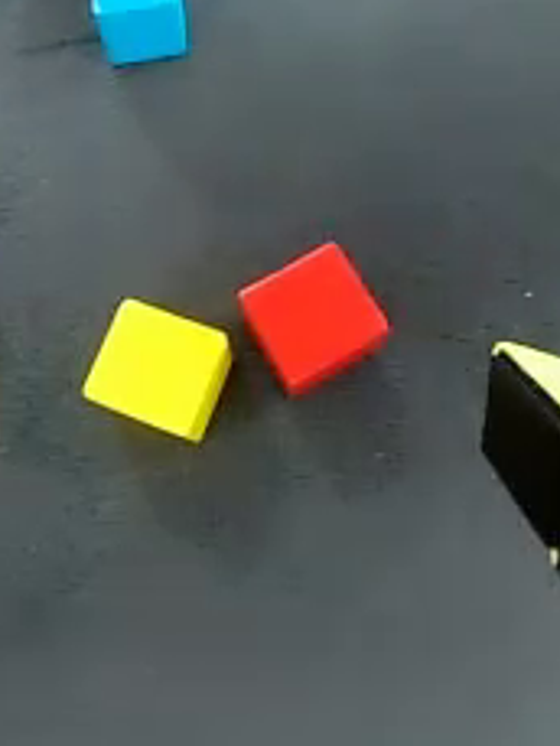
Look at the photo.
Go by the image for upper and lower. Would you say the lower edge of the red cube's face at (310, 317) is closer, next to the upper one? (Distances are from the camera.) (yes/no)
Yes
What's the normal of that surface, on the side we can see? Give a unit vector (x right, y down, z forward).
[-0.02, -0.14, -0.99]
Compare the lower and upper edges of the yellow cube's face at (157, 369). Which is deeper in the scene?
Upper
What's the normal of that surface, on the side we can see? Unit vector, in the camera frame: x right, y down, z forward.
[-0.01, -0.15, -0.99]
